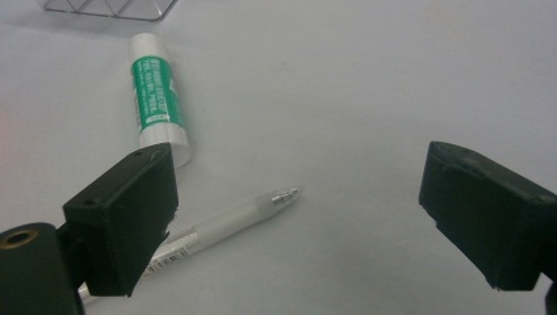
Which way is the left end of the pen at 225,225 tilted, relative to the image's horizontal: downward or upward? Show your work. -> Ends: left 138,266; right 300,189
Result: Down.
